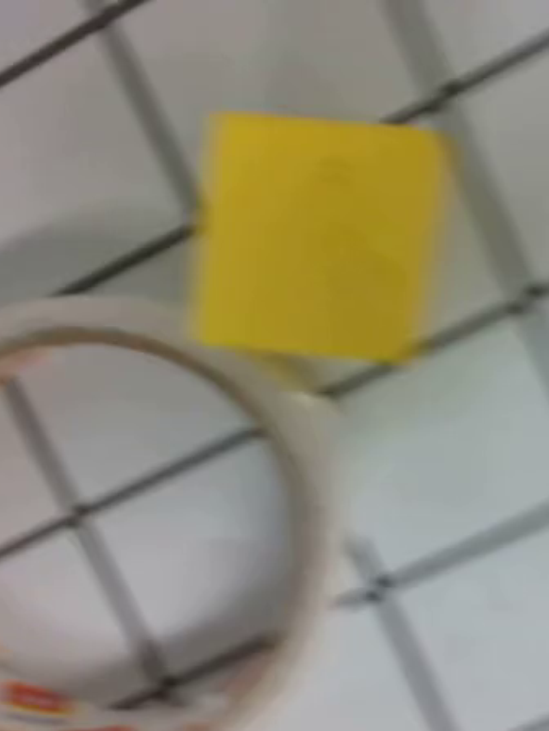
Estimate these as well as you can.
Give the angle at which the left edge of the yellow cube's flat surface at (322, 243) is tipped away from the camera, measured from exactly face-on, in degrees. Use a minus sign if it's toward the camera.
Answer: 9
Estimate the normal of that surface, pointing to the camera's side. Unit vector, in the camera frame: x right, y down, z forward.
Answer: x=-0.21, y=0.12, z=-0.97
